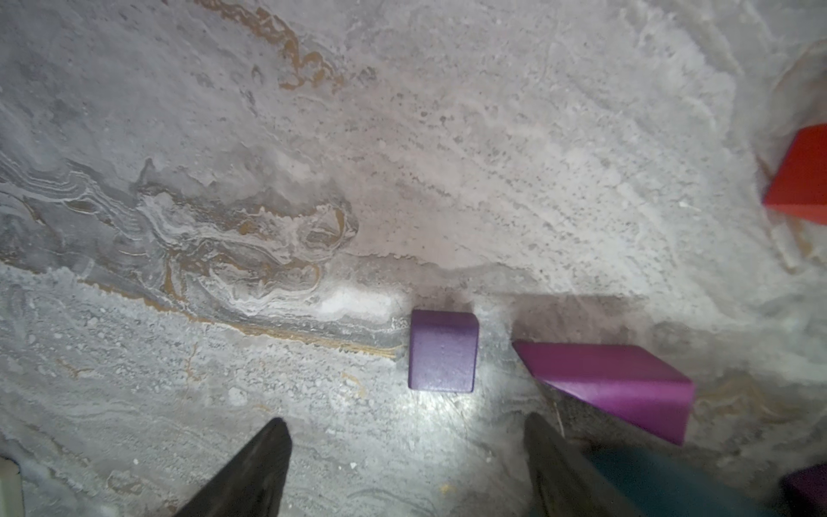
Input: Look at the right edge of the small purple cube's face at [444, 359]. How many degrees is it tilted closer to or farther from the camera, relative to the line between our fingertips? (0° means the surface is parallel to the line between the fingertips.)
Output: 4 deg closer.
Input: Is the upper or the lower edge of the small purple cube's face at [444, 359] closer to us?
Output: Upper.
